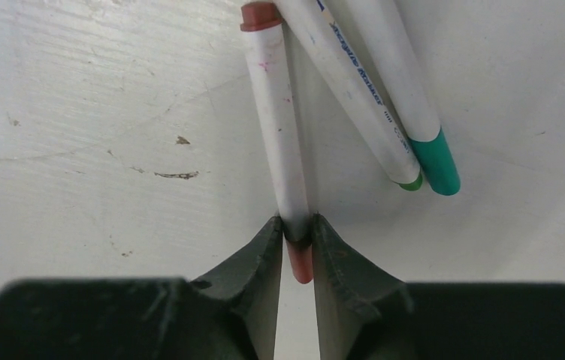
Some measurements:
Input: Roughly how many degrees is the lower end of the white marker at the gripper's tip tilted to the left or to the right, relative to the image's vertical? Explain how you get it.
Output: Ends: lower (300, 240); upper (255, 1)
Result: 11° right
